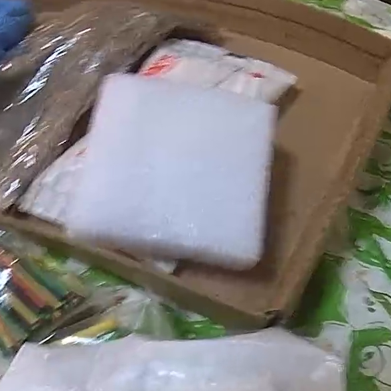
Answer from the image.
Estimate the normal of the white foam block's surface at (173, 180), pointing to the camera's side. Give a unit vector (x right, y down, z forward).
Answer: (0.16, -0.50, -0.85)
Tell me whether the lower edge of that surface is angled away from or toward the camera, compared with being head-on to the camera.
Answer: toward the camera
